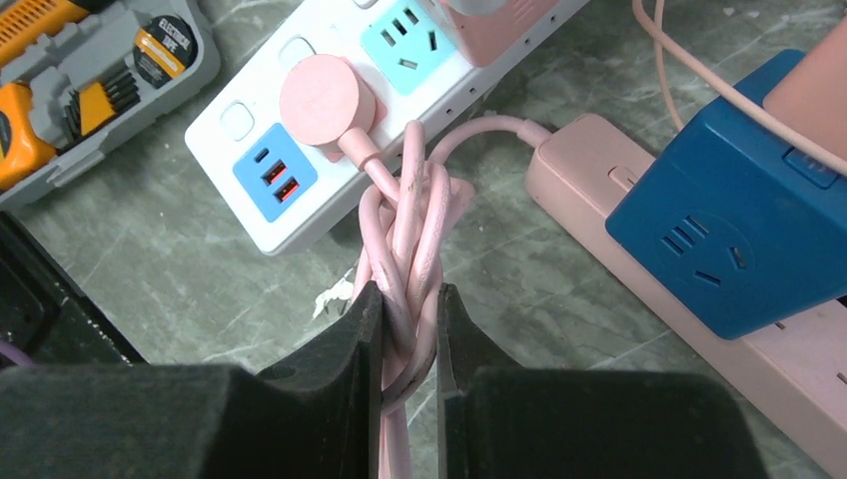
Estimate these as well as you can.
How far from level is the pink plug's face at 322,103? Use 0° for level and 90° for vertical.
3°

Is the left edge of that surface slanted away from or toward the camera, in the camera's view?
Away

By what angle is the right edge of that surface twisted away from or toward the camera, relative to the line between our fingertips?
Toward by 12°

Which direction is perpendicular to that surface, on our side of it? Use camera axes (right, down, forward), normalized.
x=-0.24, y=0.04, z=-0.97

